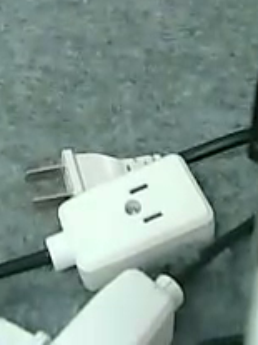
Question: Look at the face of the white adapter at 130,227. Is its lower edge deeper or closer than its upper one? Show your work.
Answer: Normal (right, down, forward): x=-0.12, y=-0.54, z=-0.84
Result: closer

